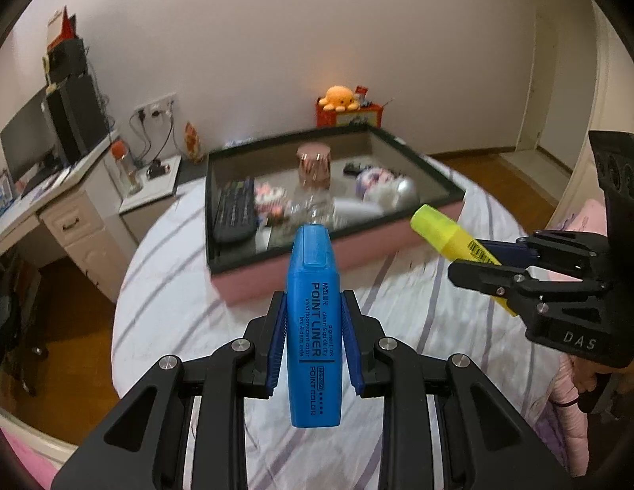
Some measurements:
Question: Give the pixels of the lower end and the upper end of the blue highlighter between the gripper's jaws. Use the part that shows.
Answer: (316, 428) and (311, 223)

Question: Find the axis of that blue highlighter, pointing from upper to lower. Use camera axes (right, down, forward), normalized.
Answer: x=0.03, y=0.90, z=-0.44

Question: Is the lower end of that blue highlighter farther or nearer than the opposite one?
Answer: Nearer

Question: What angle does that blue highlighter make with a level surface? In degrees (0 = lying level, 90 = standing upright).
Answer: 17 degrees

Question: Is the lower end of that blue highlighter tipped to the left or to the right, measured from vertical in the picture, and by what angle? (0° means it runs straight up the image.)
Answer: 1 degree right

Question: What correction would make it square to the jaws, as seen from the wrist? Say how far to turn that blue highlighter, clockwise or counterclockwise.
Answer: Turn it 2 degrees CW

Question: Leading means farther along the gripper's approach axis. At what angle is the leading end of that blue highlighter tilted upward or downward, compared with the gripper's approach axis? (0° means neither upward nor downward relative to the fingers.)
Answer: 46 degrees up

